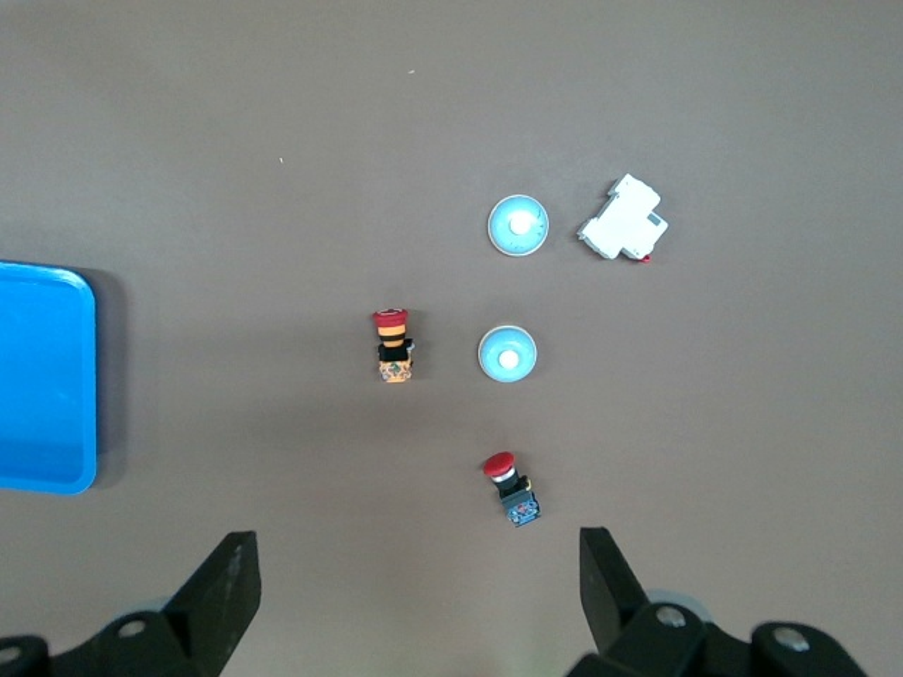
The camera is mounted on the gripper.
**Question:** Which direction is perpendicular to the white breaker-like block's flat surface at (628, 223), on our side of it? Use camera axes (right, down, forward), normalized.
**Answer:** (-0.07, 0.16, -0.98)

